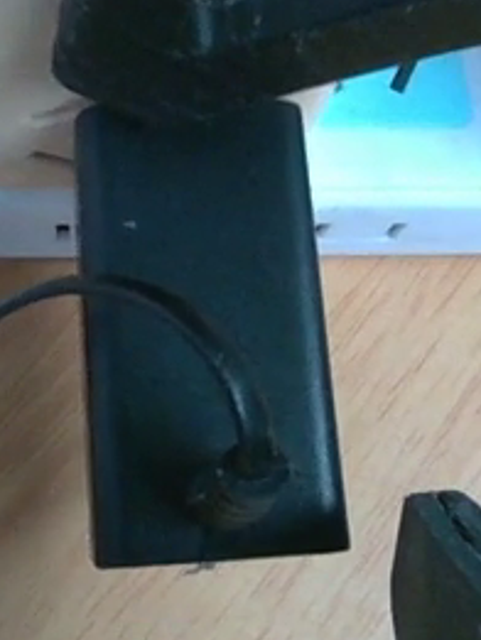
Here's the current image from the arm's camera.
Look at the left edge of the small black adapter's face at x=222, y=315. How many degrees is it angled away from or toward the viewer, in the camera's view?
toward the viewer by 8 degrees

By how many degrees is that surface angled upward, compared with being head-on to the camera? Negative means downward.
9

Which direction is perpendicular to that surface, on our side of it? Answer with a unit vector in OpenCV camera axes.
(0.15, -0.16, -0.98)

